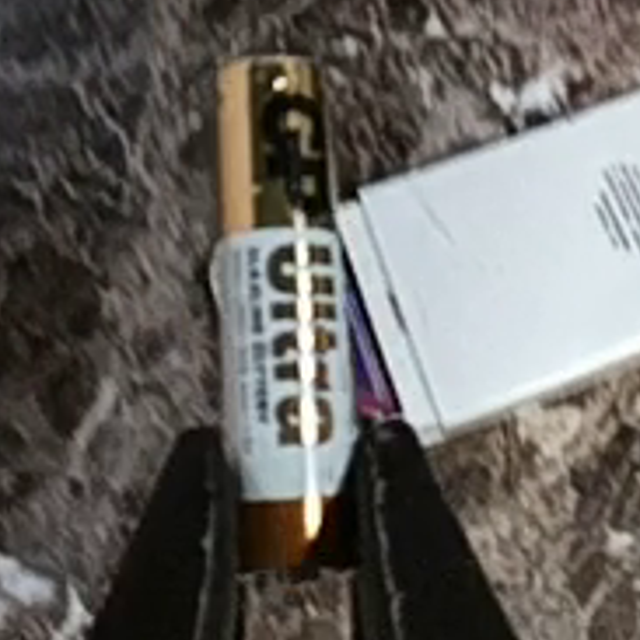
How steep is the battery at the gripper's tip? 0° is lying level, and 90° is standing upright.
5 degrees
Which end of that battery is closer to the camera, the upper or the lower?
lower
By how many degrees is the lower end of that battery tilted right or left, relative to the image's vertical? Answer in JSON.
{"direction": "right", "degrees": 2}
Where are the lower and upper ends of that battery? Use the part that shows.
x=291, y=572 and x=273, y=56
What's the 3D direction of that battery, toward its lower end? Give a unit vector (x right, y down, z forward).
(0.05, 0.98, -0.17)
